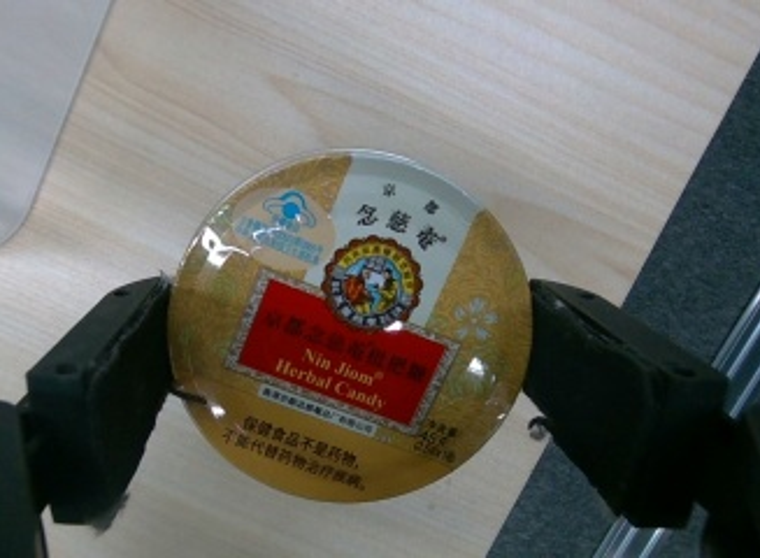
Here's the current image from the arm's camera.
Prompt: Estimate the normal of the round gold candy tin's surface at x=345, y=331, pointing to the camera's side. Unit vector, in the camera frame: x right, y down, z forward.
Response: [0.15, 0.15, -0.98]

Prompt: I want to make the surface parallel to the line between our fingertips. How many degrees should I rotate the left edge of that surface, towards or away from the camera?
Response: 0°

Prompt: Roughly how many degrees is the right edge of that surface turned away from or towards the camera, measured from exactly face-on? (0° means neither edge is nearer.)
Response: away from the camera by 5°

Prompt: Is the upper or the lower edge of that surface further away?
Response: the lower edge

